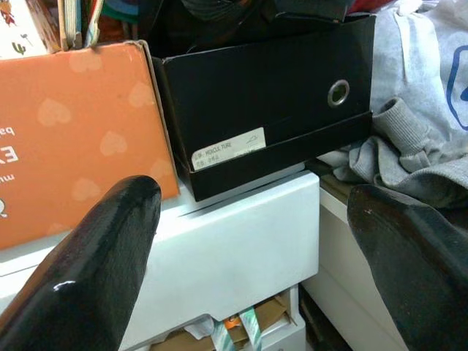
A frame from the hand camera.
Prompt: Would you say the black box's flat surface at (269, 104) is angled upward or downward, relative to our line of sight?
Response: Down.

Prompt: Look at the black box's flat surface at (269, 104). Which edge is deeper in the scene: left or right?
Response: Right.

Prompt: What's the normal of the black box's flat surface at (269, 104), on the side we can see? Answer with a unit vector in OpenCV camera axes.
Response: (0.39, 0.43, -0.82)

